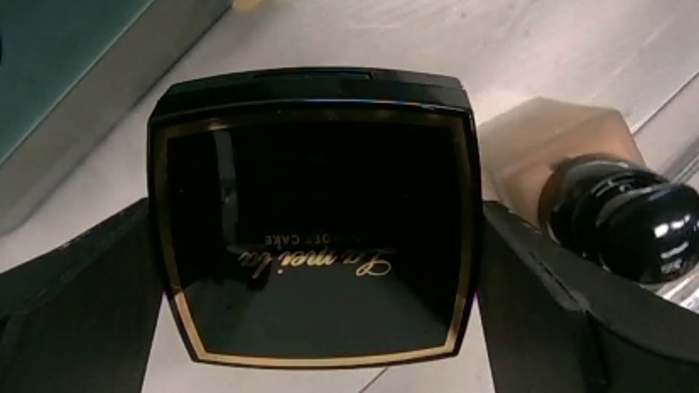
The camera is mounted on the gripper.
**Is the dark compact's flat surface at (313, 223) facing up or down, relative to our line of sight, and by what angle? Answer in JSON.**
{"direction": "down", "degrees": 25}

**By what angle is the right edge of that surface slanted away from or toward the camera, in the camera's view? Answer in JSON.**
{"direction": "toward", "degrees": 3}

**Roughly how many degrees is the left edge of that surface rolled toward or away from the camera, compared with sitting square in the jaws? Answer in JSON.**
{"direction": "toward", "degrees": 1}

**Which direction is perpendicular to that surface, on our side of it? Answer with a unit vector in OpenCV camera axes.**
x=0.00, y=0.39, z=-0.92

